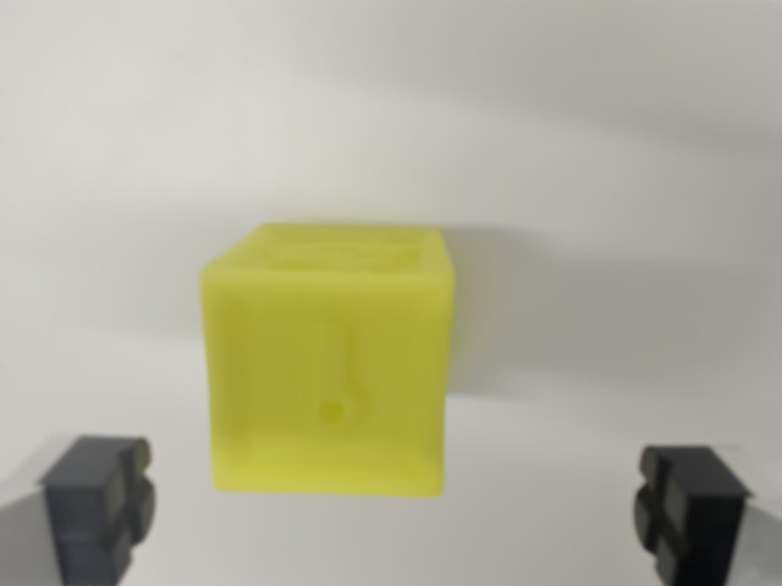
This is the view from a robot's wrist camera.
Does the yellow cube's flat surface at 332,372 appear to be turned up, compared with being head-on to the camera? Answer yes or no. No.
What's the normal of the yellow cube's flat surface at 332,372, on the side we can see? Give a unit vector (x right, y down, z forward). (-0.04, 0.25, -0.97)
